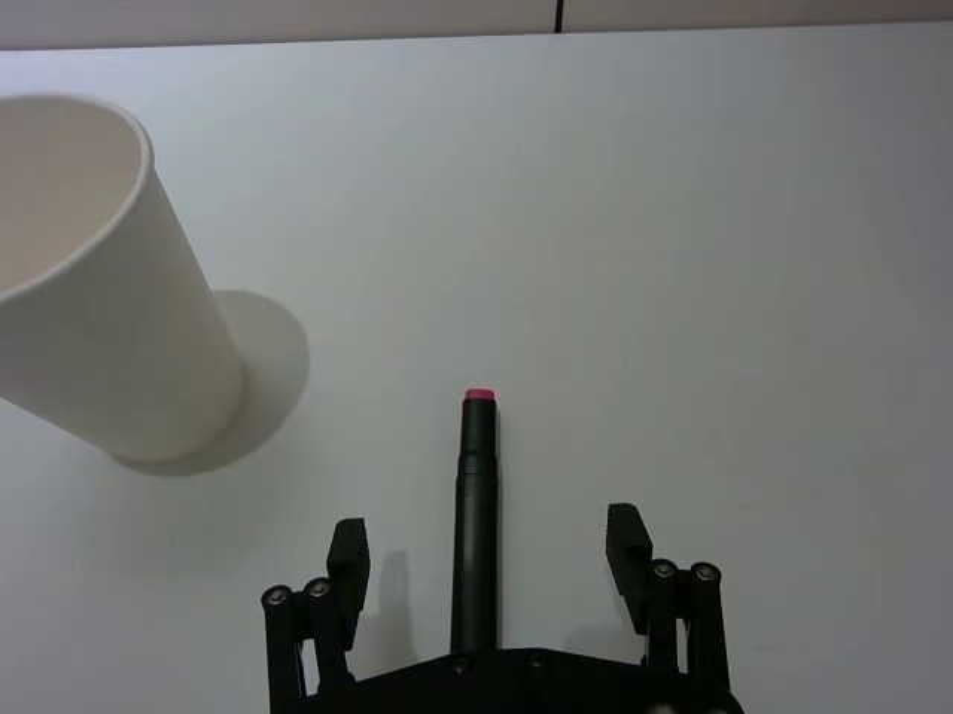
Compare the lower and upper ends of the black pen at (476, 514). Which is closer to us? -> The lower end.
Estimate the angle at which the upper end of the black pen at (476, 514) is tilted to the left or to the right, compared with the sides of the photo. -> 1° to the right.
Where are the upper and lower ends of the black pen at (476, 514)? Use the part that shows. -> (479, 390) and (474, 652)
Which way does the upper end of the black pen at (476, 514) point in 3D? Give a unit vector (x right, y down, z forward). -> x=0.02, y=-0.85, z=0.53
